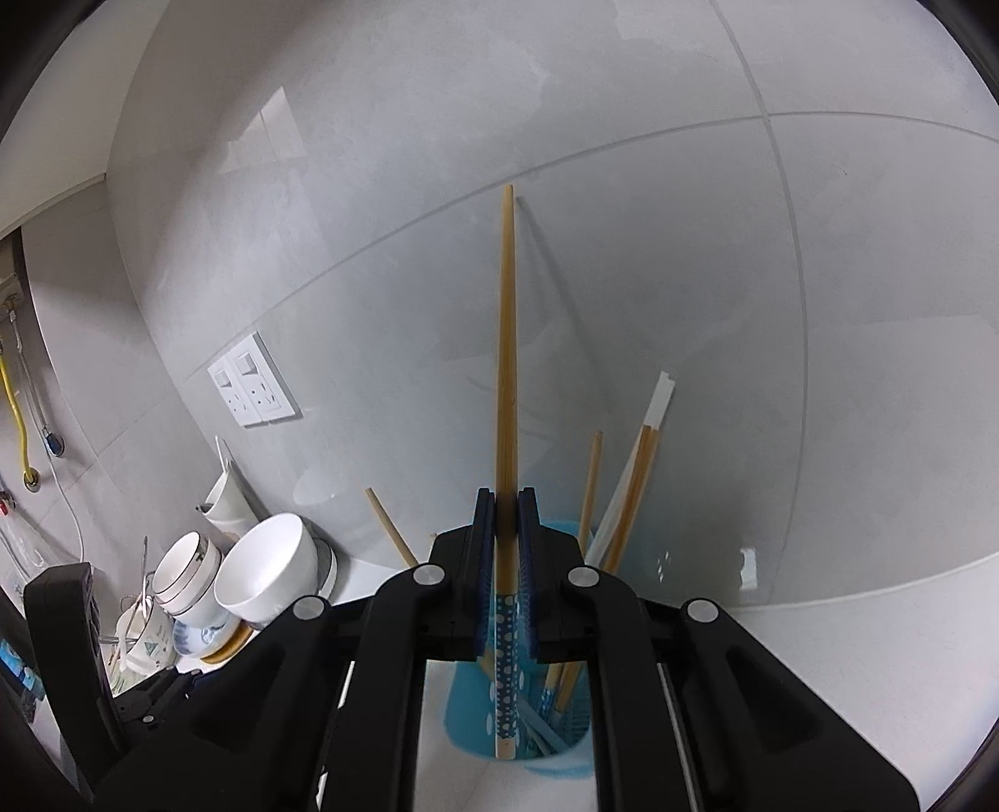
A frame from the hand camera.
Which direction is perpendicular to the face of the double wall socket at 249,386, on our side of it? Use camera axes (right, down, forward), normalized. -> x=-0.39, y=0.55, z=-0.74
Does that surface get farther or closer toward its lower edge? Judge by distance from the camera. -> farther
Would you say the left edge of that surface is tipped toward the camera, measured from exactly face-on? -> nope
